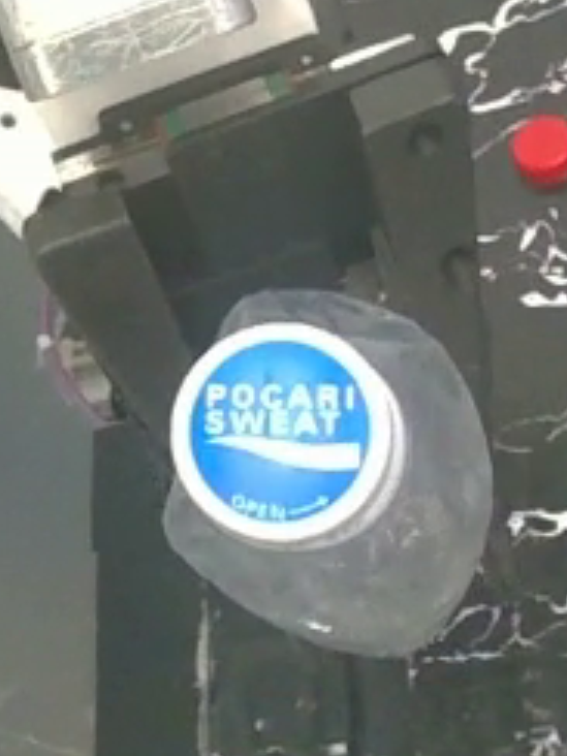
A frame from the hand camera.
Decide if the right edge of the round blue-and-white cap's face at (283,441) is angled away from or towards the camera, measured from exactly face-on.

towards

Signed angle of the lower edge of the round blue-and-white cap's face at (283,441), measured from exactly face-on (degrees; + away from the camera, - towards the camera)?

-1

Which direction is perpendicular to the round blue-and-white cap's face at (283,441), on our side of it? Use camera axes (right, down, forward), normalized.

[-0.17, -0.06, -0.98]

